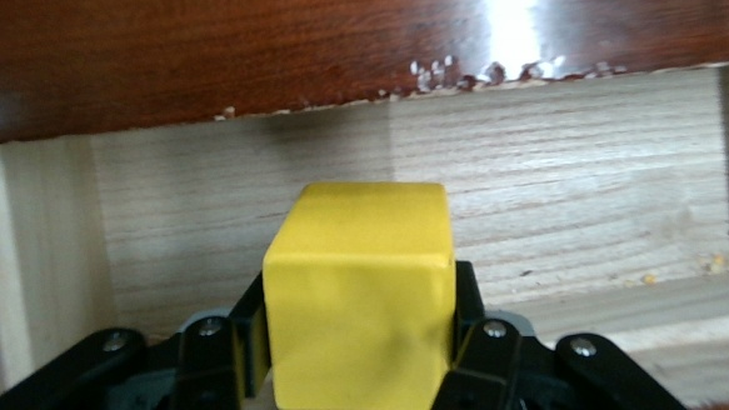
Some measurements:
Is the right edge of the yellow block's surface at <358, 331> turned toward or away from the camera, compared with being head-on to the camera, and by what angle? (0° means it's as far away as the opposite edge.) toward by 8°
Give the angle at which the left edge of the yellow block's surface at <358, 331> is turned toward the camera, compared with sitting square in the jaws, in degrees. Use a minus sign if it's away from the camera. -2
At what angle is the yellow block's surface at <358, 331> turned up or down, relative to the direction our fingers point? down by 6°
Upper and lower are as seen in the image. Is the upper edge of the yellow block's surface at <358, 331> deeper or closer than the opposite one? closer
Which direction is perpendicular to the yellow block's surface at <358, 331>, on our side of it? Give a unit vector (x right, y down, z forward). (-0.11, 0.40, -0.91)
